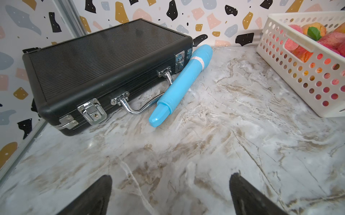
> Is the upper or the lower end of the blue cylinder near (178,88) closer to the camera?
lower
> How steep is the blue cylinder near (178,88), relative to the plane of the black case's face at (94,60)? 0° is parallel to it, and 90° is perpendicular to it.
4 degrees
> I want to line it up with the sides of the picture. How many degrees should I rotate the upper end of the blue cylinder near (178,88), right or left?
turn it left by 36 degrees
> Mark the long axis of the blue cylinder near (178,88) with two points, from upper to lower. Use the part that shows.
(209,46) and (151,125)
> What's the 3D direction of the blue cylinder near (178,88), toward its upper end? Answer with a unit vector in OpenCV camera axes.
(0.52, -0.70, 0.50)
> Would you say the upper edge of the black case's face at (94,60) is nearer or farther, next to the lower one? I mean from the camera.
farther
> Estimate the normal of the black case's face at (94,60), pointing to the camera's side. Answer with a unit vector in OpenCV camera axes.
(-0.01, -0.65, -0.76)
